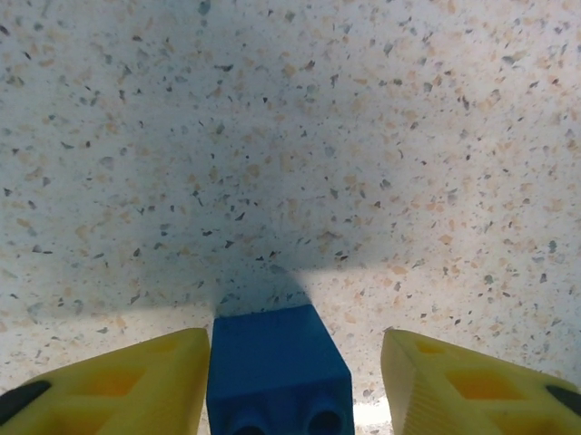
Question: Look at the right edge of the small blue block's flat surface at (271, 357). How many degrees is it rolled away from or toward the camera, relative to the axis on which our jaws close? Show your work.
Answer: Normal (right, down, forward): [-0.07, -0.98, -0.19]
Line between the fingertips: [1.00, 0.00, -0.02]
Result: Toward the camera by 4 degrees

